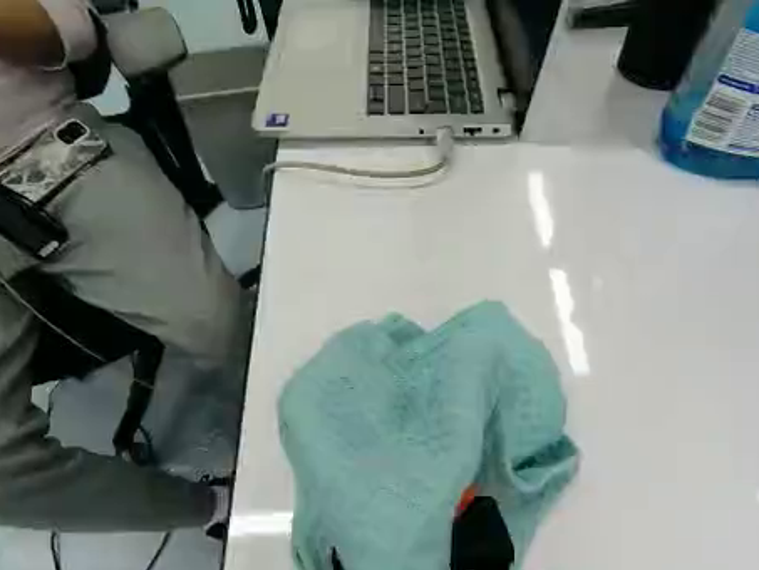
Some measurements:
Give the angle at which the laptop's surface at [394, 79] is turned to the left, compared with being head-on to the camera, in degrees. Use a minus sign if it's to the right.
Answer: 3
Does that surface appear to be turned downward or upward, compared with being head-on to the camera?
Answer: up
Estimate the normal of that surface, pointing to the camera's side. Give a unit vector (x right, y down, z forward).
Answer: x=-0.07, y=-0.66, z=-0.75
